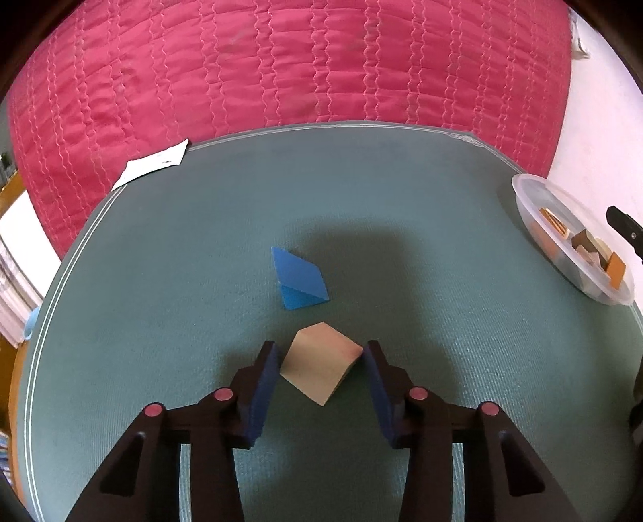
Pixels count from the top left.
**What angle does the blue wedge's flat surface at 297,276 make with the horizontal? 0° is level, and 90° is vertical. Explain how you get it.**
Normal (right, down, forward): x=0.67, y=-0.62, z=-0.40
Up: x=-0.02, y=-0.69, z=-0.72
Result: 45 deg.

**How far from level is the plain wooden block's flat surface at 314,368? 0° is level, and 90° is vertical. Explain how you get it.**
Normal (right, down, forward): x=-0.40, y=-0.13, z=-0.91
Up: x=-0.02, y=-0.69, z=-0.72
Result: 42 deg.

